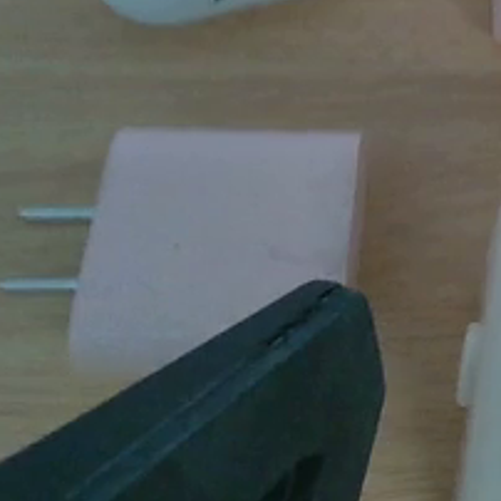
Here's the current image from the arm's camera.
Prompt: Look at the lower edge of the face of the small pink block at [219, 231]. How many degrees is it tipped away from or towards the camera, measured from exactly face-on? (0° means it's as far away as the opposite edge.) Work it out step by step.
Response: Normal (right, down, forward): (-0.17, -0.25, -0.95)
Result: towards the camera by 16°

